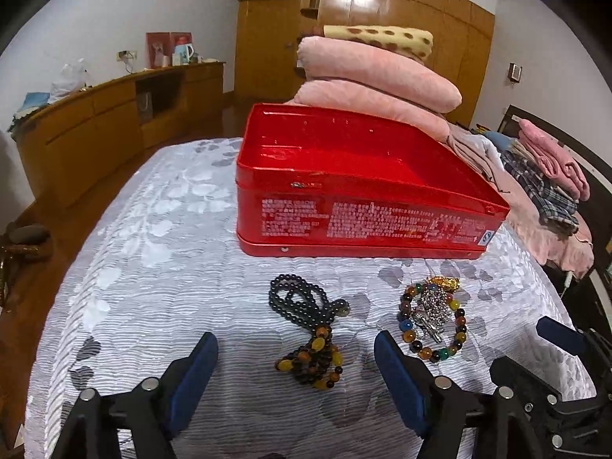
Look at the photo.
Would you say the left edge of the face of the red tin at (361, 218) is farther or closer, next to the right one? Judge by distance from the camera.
Closer.
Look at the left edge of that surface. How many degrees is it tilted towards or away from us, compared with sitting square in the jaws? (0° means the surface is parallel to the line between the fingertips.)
Towards us by 5 degrees.
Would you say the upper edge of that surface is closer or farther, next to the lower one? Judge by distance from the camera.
Closer.
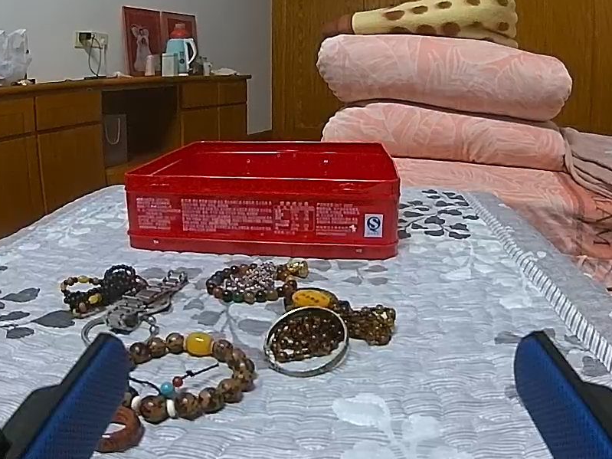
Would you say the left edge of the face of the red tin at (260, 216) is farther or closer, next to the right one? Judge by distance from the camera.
Farther.
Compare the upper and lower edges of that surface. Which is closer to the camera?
The upper edge.
